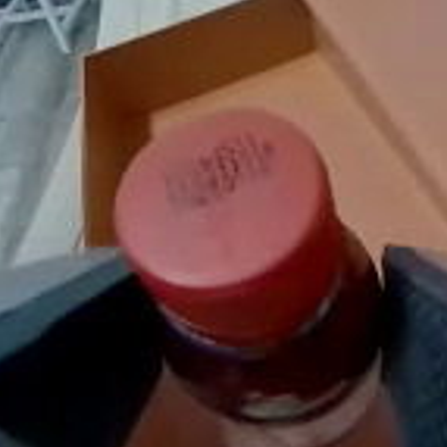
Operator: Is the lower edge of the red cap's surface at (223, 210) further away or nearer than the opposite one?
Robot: Nearer.
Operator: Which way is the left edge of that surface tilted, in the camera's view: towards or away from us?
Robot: Away from us.
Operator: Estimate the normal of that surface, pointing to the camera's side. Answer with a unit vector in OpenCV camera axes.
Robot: (-0.30, -0.40, -0.87)
